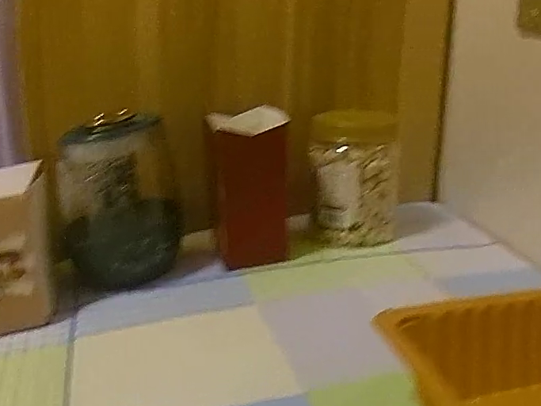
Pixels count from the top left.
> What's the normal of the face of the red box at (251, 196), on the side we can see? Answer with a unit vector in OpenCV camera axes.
(0.21, 0.28, -0.93)
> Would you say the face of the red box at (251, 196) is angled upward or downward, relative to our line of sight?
Down
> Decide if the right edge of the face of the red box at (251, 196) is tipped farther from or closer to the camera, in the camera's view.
Farther
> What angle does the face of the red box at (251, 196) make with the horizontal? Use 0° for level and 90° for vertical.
89°
